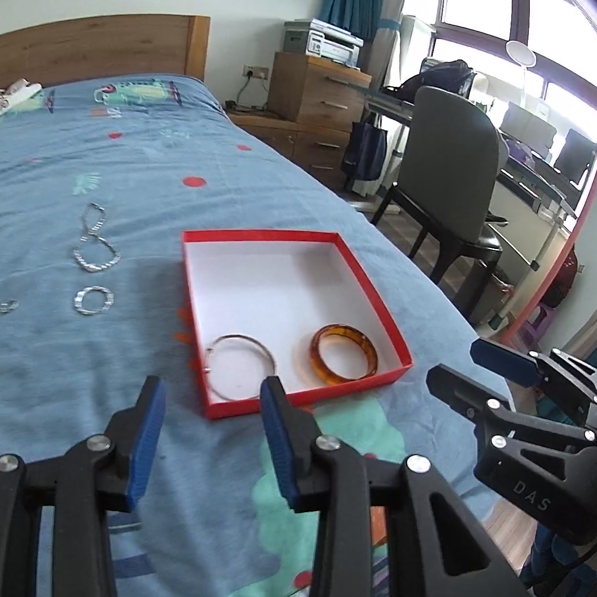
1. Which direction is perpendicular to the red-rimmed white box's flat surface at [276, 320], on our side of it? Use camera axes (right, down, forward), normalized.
x=0.29, y=-0.68, z=-0.68
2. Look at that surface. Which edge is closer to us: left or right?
Left.
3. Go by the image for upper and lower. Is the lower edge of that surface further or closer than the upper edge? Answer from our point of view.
Closer.
